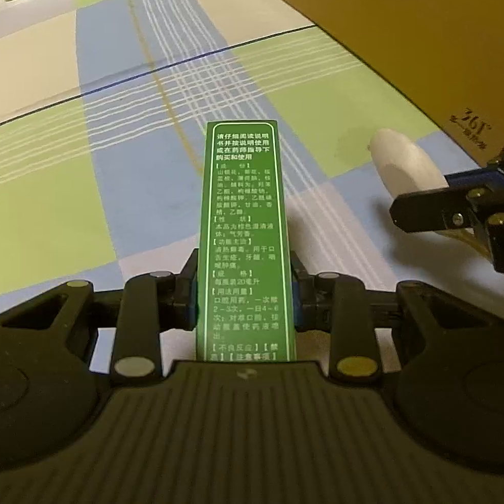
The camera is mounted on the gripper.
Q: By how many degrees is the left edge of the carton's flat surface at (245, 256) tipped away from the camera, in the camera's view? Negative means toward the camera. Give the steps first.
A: Normal (right, down, forward): [0.01, -0.42, -0.91]
Result: 0
